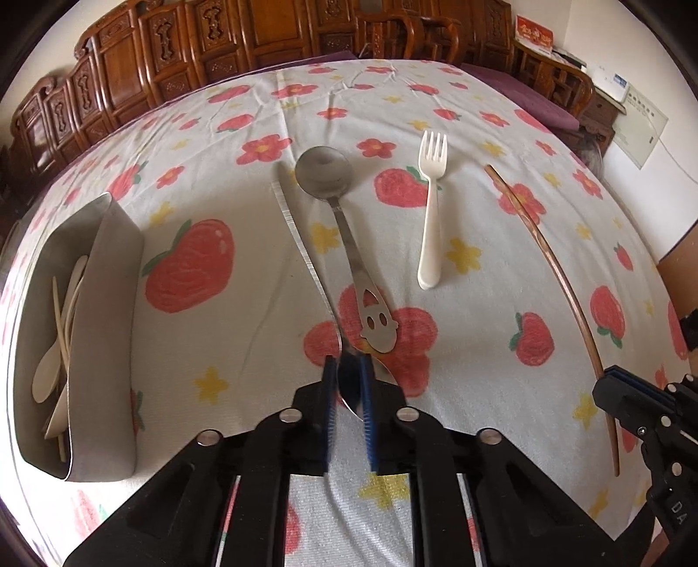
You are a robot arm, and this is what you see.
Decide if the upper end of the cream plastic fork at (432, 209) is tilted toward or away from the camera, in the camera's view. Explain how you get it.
Ends: upper (431, 129); lower (429, 290)
Axis, lower to upper (right, down, forward): [0.21, -0.85, 0.48]
Result: away
